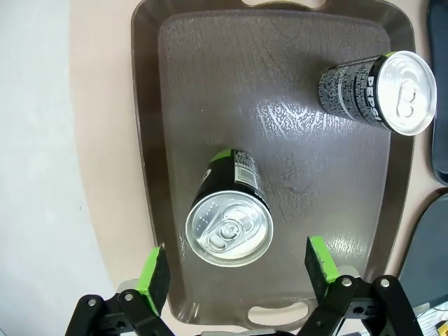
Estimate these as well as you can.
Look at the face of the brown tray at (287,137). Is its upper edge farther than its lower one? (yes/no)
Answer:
No
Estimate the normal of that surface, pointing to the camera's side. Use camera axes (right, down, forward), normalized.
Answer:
[-0.02, 0.29, -0.96]
